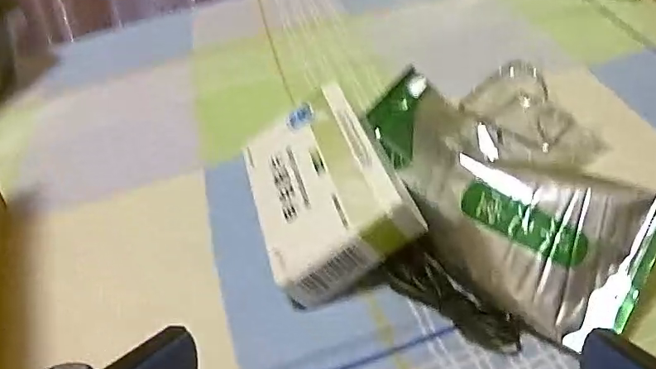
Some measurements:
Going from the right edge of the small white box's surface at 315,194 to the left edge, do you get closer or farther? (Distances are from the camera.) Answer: Farther
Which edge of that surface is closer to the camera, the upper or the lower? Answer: The lower edge
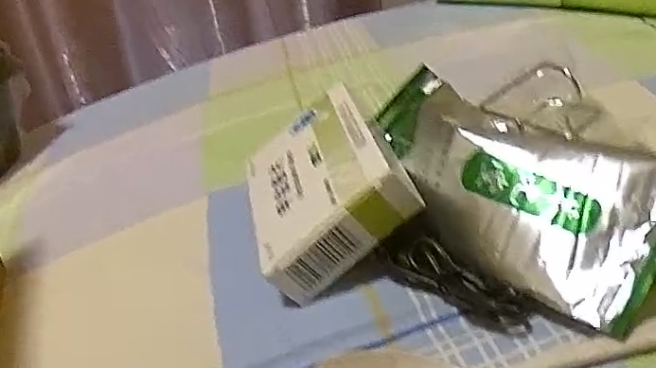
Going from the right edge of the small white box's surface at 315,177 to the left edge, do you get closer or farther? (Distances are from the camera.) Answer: Farther
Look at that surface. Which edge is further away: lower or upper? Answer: The upper edge
